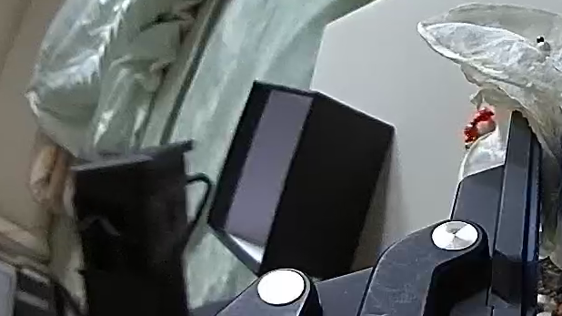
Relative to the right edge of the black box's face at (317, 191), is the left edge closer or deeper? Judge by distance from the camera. Closer.
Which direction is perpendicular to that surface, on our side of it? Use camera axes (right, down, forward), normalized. (0.41, 0.17, -0.90)
